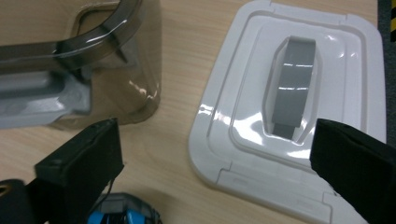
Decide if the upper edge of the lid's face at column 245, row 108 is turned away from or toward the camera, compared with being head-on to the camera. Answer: Away from the camera
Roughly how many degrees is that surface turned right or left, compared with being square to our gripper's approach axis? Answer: 6° left
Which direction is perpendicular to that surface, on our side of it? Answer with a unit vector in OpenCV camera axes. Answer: [-0.06, -0.40, -0.91]
